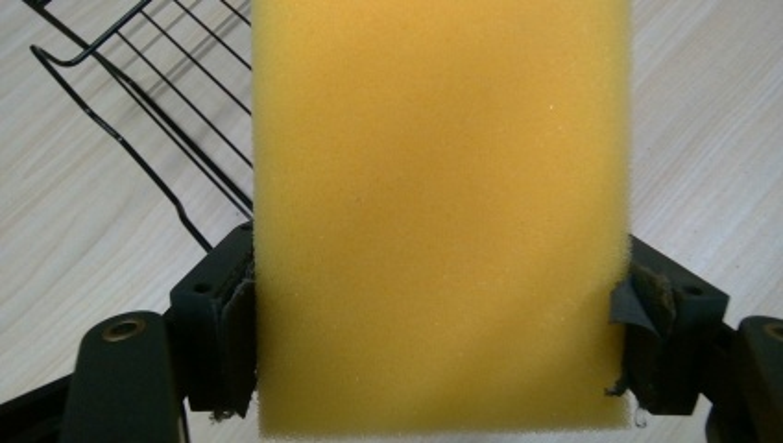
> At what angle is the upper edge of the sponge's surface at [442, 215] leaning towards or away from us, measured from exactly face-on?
Towards by 2°.
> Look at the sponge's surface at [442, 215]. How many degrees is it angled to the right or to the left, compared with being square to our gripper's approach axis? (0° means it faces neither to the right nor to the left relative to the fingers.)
Right by 1°.
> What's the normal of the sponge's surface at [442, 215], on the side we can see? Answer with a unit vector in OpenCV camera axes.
(0.01, 0.05, -1.00)
